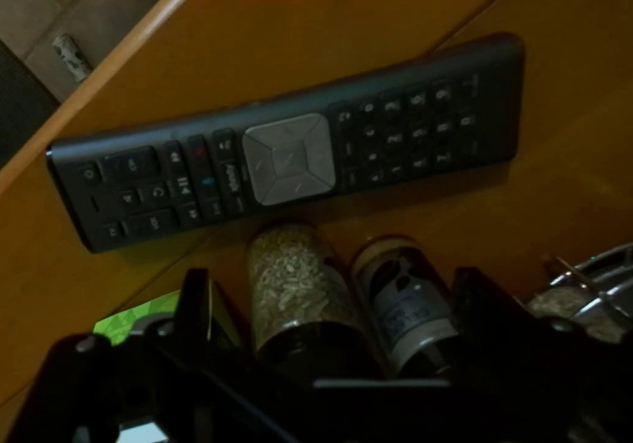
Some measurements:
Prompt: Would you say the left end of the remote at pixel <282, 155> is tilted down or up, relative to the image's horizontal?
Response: Down

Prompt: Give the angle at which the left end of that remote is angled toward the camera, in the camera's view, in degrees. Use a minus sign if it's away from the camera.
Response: 3

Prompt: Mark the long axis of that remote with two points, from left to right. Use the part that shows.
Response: <61, 210> and <529, 92>

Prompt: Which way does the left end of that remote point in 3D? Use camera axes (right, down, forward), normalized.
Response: [-0.97, 0.24, -0.08]

